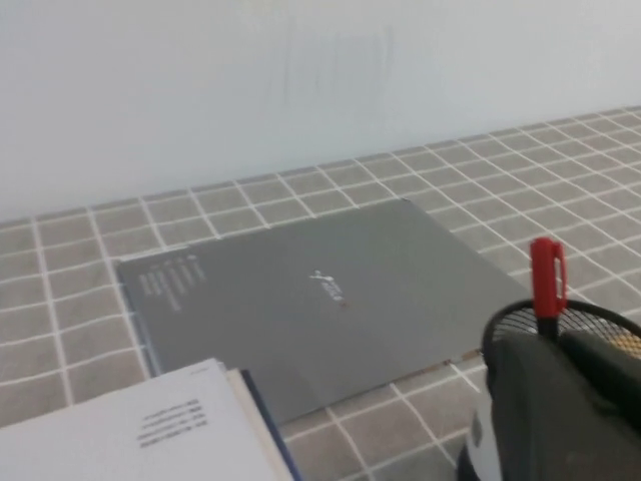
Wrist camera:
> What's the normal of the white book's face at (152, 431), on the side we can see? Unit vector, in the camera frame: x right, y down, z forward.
x=0.05, y=-0.85, z=-0.53
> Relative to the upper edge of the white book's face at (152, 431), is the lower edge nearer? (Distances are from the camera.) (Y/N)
Y
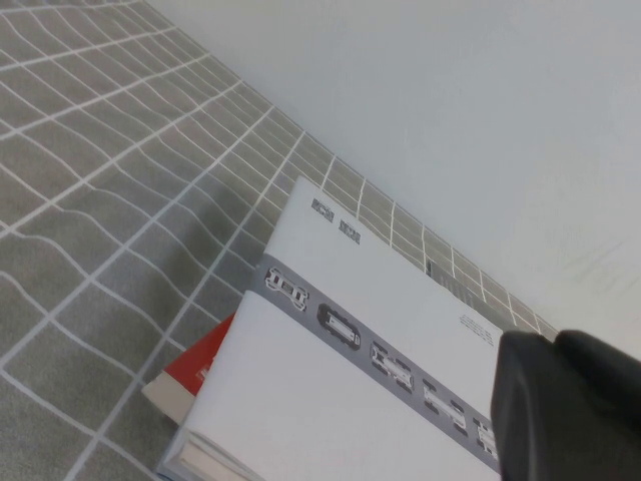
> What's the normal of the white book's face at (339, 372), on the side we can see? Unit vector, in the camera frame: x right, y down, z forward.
x=0.62, y=-0.69, z=-0.38
